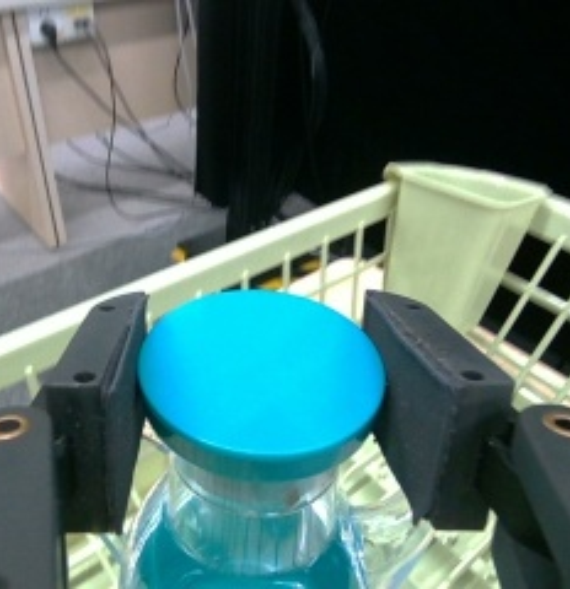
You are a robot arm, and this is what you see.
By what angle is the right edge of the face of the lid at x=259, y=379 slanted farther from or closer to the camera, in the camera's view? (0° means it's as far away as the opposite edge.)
Farther from the camera by 6 deg
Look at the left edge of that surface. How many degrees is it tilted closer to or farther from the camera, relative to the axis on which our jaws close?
Closer to the camera by 1 deg
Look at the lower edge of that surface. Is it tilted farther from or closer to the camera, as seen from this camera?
Closer to the camera
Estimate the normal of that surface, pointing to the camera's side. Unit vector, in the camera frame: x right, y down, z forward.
[0.09, -0.83, -0.55]
